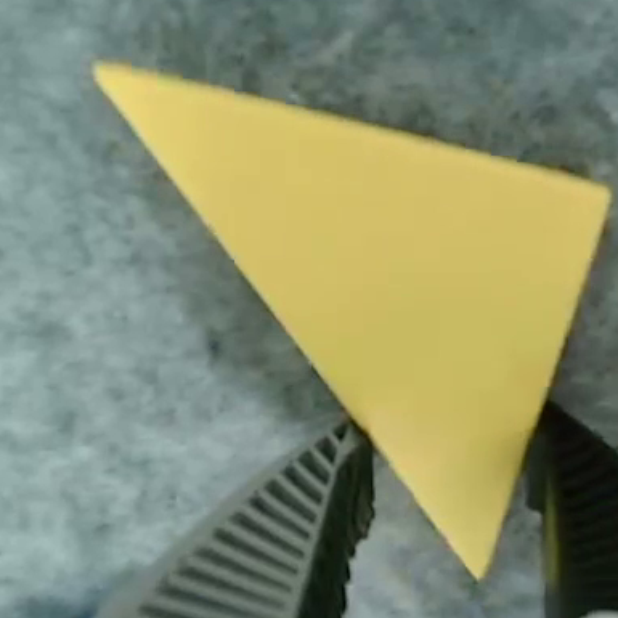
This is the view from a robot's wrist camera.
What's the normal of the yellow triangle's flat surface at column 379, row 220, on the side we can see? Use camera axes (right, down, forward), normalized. [-0.23, 0.38, -0.90]
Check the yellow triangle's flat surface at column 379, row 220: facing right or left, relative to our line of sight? left
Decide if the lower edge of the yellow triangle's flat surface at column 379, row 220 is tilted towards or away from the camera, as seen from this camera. away
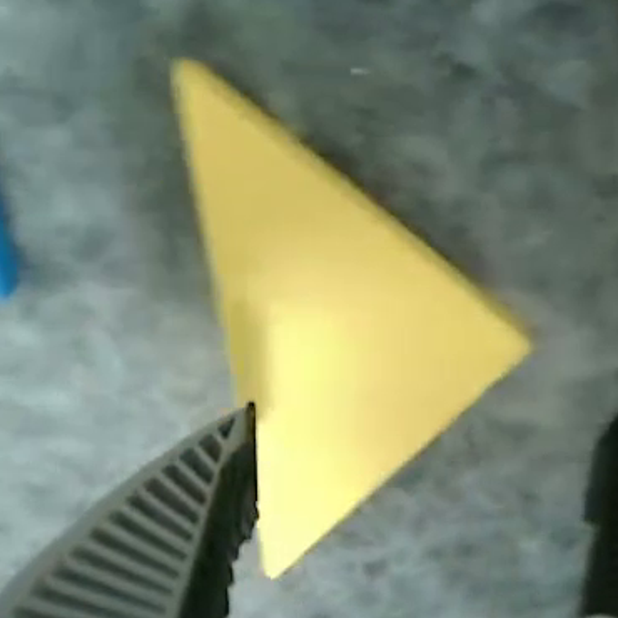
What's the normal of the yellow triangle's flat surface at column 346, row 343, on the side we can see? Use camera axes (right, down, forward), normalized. [-0.02, 0.48, -0.88]
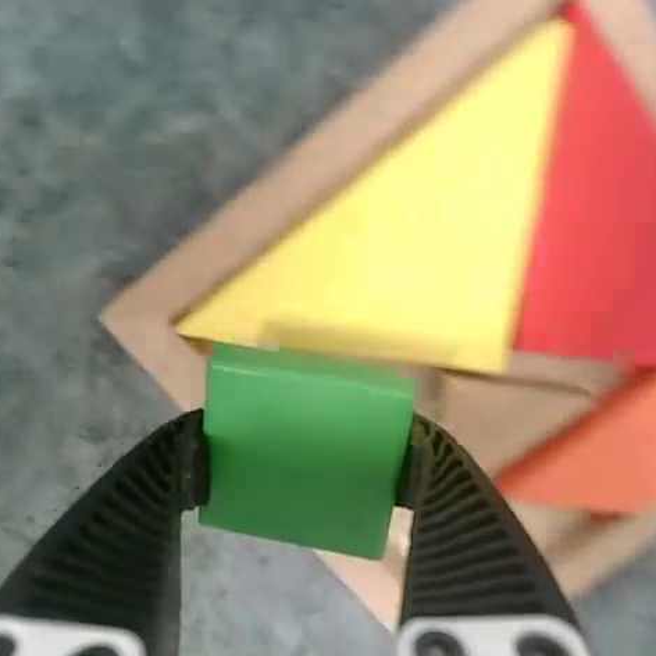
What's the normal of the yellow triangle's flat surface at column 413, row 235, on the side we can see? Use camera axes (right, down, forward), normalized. [0.04, 0.22, -0.97]
